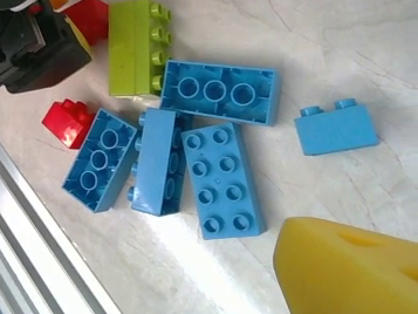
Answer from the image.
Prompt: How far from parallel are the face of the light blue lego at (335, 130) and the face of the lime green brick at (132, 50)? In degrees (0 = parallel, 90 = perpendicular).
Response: 1°

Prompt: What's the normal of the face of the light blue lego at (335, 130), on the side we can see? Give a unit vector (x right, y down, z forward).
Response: x=-0.29, y=0.01, z=-0.96

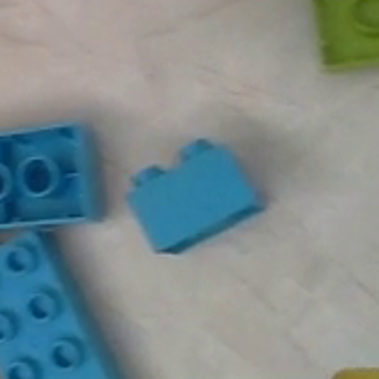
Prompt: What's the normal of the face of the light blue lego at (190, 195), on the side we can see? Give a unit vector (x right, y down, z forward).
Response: x=-0.15, y=-0.06, z=-0.99

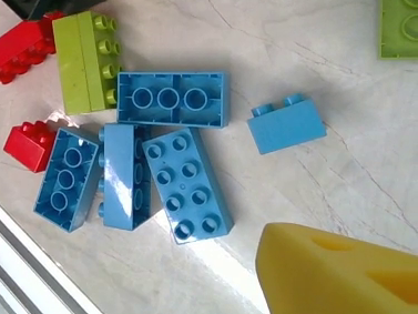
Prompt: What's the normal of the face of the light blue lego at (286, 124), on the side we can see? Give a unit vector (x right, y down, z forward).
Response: x=-0.20, y=0.14, z=-0.97

